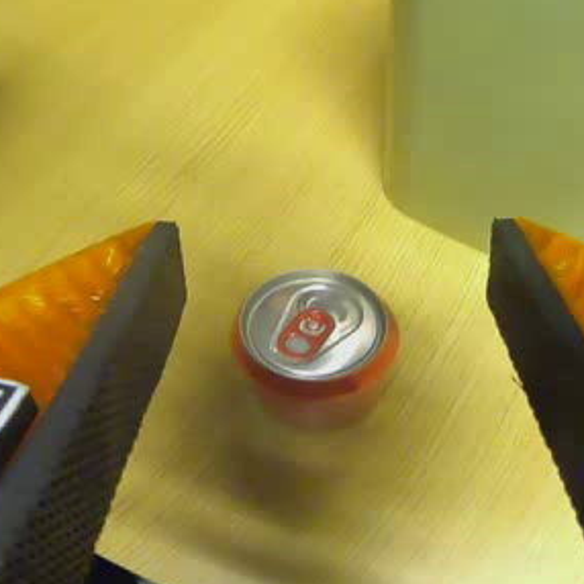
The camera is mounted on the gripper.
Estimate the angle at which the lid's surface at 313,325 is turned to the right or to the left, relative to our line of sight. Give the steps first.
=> Normal (right, down, forward): [0.01, -0.26, -0.97]
Result: 2° right
